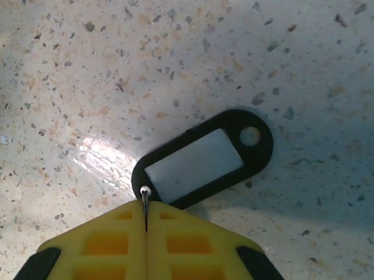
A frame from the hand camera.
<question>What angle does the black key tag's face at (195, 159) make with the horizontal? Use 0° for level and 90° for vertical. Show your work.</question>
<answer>Normal (right, down, forward): x=-0.17, y=0.23, z=-0.96
Up: x=-0.18, y=0.22, z=-0.96
Result: 1 degree</answer>
